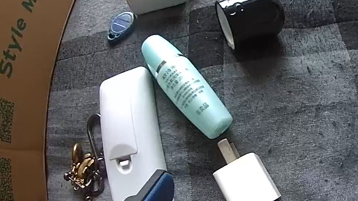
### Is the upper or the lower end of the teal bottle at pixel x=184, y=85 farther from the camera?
Upper

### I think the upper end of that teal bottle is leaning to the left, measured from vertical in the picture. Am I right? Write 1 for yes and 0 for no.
1

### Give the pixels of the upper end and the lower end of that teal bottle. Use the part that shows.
x=148, y=37 and x=223, y=133

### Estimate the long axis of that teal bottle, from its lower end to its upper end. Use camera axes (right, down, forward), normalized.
(-0.55, -0.71, 0.45)

